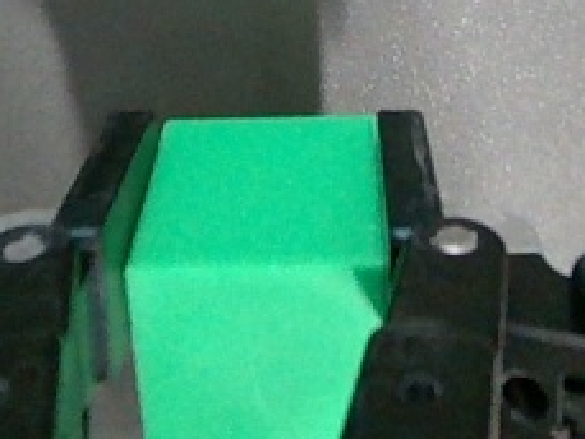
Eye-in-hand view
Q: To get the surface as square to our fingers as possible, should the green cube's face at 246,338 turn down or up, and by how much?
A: Turn it 10° up.
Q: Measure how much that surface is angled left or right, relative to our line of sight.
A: 6° left.
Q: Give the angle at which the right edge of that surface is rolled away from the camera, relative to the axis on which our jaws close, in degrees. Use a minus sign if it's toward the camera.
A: -1
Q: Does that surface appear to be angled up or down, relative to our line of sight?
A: Down.
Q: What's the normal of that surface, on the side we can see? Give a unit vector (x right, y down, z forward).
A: (-0.04, 0.59, -0.80)
